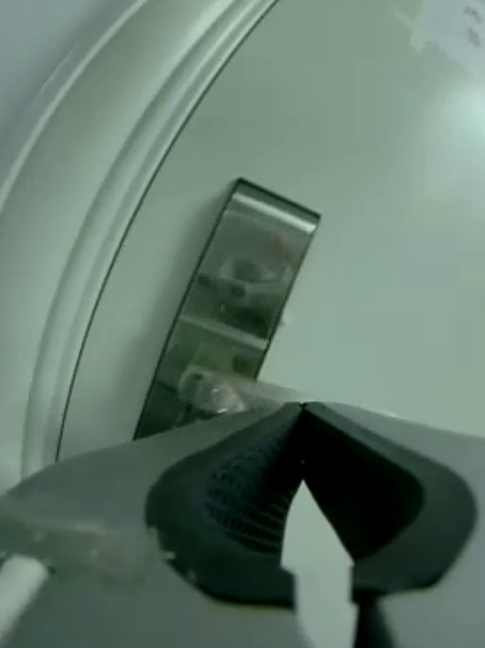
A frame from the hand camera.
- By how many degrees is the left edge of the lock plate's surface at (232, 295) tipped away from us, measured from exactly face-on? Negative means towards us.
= -4
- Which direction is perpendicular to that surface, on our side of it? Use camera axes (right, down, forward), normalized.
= x=0.10, y=0.17, z=-0.98
